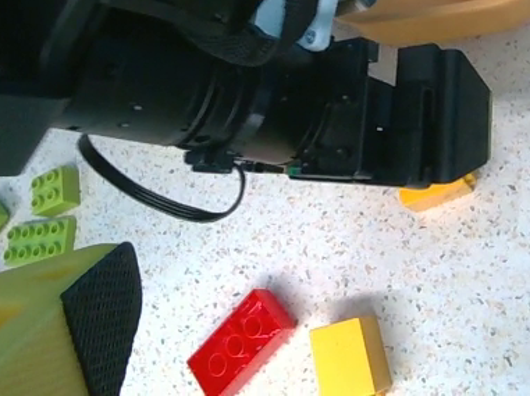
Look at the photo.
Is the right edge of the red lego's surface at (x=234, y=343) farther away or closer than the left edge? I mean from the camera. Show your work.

Normal (right, down, forward): (-0.51, -0.25, -0.82)
Result: closer

